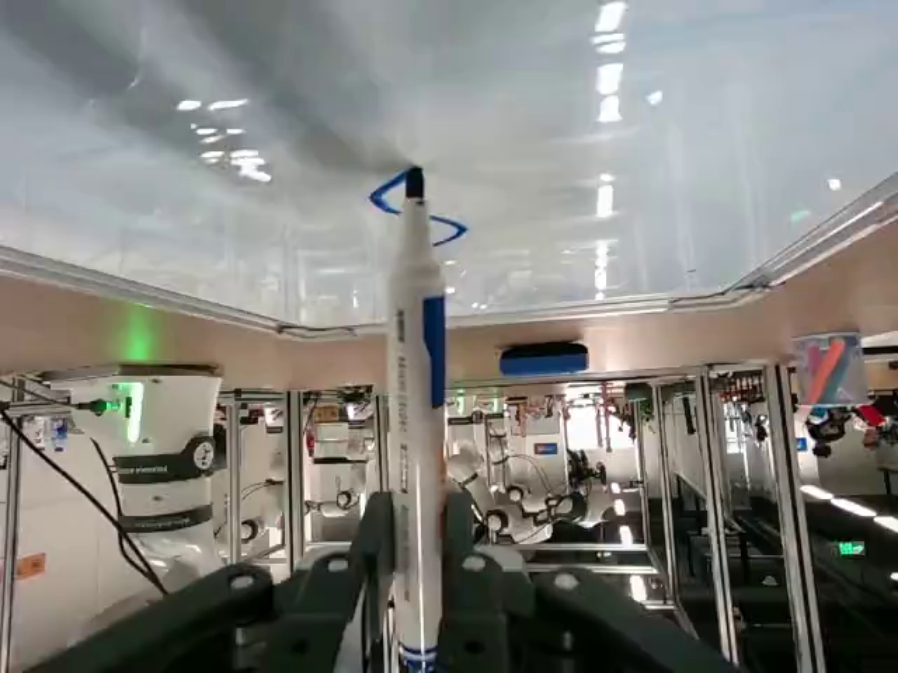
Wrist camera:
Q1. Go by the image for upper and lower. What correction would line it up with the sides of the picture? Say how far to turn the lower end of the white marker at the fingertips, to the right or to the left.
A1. Turn it to the left by 1°.

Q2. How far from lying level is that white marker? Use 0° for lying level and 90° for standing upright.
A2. 80°.

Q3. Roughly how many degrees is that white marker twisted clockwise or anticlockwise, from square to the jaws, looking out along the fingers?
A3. 0°.

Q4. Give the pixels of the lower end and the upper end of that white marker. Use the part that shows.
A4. column 422, row 671 and column 414, row 167

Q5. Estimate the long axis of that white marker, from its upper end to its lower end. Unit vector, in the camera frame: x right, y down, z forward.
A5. [0.01, 1.00, 0.05]

